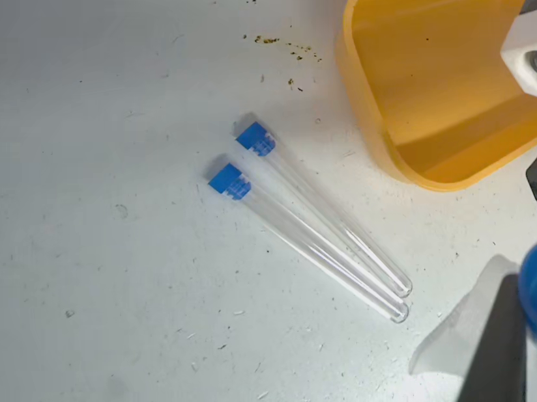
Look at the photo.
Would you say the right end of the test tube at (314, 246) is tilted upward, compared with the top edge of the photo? No
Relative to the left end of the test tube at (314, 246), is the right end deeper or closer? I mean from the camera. Deeper
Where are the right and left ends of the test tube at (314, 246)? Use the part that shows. (405, 320) and (220, 170)
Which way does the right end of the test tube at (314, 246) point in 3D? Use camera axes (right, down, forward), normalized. [0.75, 0.65, 0.12]
